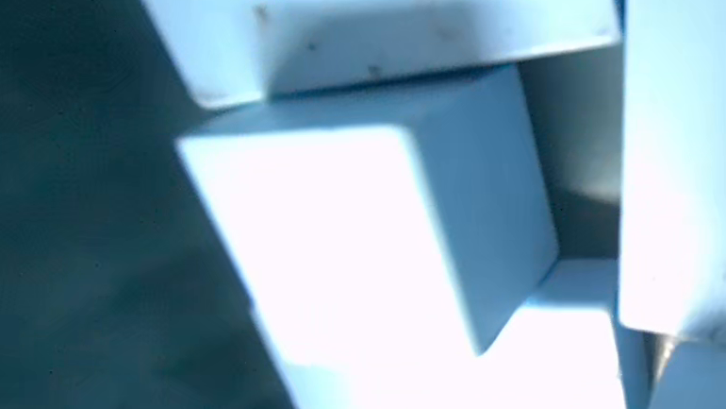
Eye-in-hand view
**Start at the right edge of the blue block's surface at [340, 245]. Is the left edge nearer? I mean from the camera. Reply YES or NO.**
NO

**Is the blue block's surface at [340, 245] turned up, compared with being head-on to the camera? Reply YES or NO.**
NO

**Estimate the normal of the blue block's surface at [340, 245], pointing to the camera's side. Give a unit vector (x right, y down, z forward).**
x=-0.55, y=0.42, z=-0.72

